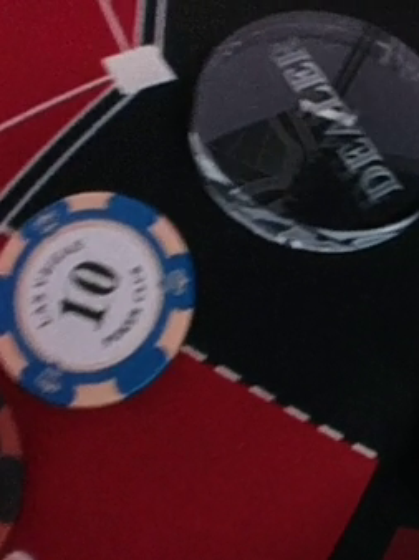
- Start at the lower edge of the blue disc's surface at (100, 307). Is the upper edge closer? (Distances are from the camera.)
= no
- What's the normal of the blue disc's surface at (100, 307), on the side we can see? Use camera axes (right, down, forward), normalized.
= x=0.09, y=-0.35, z=-0.93
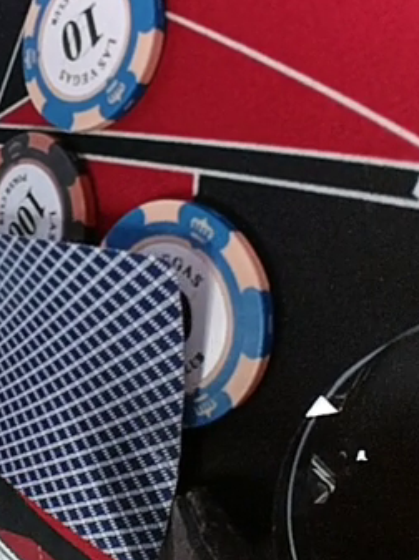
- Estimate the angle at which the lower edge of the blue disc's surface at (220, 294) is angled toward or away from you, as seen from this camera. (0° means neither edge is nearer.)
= 8° away
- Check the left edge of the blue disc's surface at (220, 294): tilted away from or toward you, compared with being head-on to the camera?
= away
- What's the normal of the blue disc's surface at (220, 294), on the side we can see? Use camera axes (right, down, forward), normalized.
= x=-0.58, y=0.09, z=-0.81
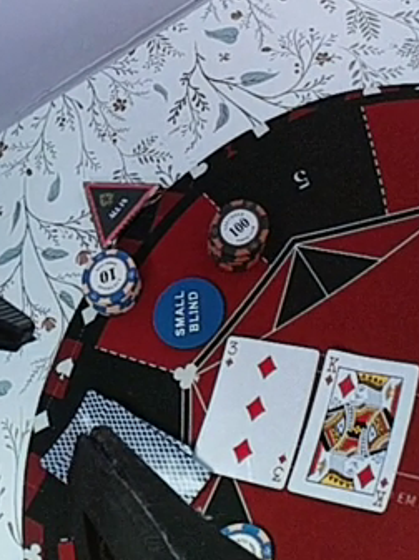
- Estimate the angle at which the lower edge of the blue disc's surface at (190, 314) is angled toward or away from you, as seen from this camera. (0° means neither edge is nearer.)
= 18° toward
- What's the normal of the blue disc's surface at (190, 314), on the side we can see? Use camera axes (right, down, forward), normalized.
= x=-0.19, y=-0.35, z=-0.92
